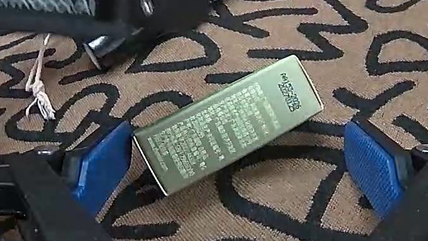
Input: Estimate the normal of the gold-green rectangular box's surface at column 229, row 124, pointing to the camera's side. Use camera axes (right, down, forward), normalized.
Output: (0.11, -0.09, -0.99)
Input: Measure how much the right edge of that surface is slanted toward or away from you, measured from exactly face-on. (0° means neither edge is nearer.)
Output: 8 deg away
